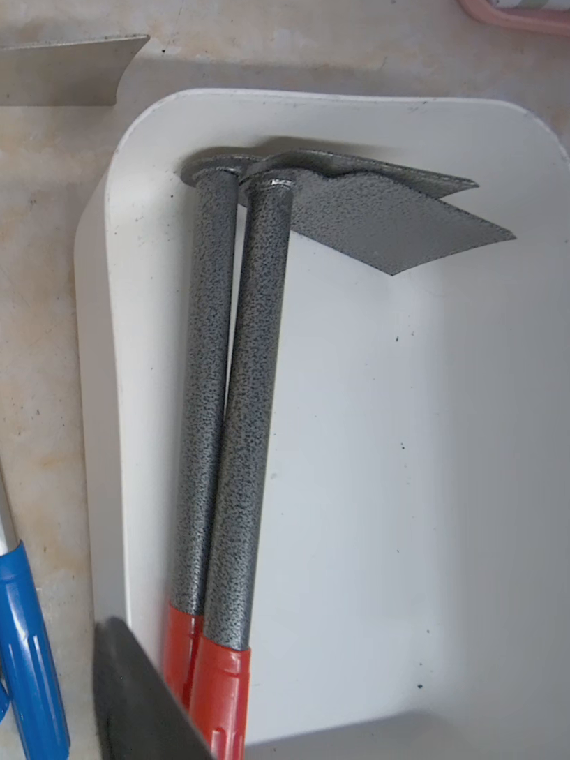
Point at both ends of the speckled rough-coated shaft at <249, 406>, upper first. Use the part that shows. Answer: <274, 173> and <223, 645>
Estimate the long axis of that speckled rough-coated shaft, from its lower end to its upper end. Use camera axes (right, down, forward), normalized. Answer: x=0.11, y=-0.99, z=0.11
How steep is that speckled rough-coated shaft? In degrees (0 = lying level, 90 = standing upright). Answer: 2°
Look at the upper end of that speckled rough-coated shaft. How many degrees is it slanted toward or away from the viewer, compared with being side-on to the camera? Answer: away by 4°
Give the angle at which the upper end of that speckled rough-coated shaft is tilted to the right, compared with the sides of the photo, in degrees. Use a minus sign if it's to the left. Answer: 6
